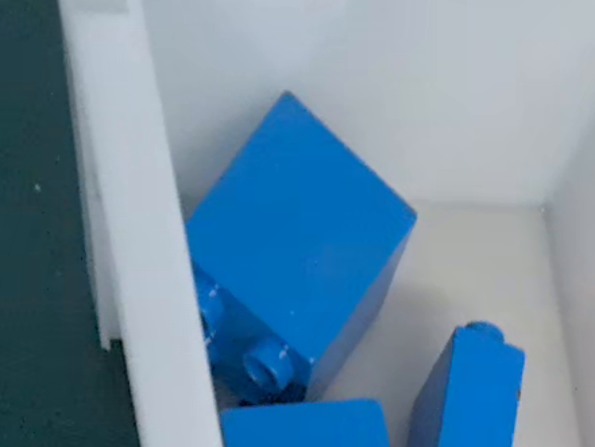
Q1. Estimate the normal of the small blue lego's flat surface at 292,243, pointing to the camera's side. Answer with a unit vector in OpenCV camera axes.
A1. (0.16, -0.52, -0.84)

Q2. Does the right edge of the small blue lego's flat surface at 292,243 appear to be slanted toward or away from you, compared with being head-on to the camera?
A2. Away from me.

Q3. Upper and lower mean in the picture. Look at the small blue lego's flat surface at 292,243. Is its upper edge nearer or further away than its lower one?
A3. Further away.

